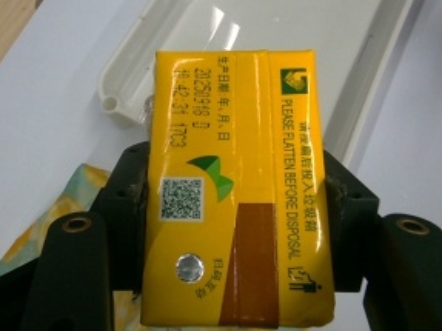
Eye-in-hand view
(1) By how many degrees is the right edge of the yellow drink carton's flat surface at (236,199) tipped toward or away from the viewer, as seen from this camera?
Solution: 5 degrees away.
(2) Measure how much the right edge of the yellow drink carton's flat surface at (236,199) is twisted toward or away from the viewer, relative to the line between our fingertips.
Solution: 2 degrees toward.
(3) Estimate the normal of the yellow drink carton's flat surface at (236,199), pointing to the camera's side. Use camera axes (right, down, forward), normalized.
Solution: [0.04, -0.22, -0.97]
